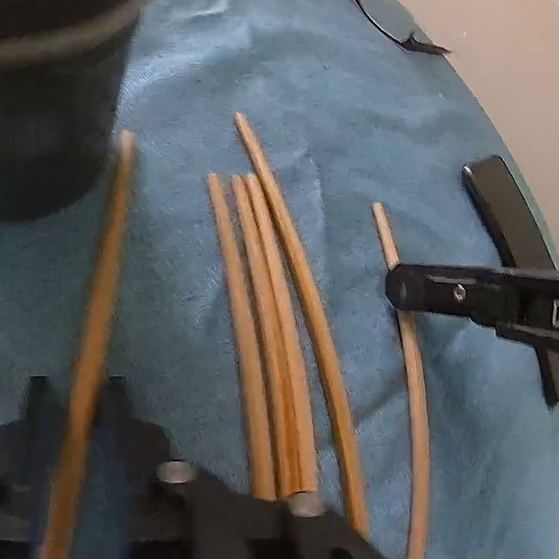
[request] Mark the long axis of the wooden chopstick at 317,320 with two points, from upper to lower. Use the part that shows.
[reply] 236,112 and 358,537
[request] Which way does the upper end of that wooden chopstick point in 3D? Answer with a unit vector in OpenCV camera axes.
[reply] x=-0.31, y=-0.93, z=0.22
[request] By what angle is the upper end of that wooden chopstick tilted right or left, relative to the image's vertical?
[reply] Left by 16 degrees
